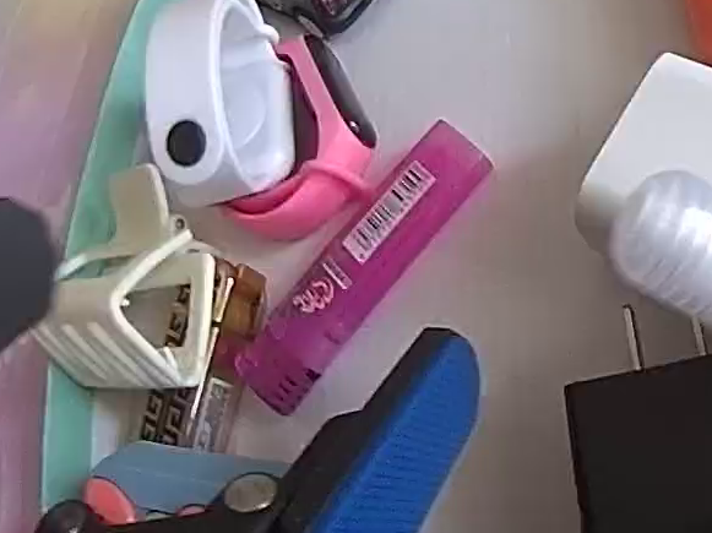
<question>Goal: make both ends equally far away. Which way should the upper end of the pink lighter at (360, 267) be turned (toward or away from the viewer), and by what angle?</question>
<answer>turn it away from the viewer by 7 degrees</answer>
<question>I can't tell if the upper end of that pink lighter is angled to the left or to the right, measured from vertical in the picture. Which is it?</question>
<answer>to the right</answer>
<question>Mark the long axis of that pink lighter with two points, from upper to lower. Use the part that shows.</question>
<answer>(471, 139) and (258, 398)</answer>
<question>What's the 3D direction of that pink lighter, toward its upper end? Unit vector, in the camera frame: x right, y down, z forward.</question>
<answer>x=0.65, y=-0.75, z=-0.11</answer>
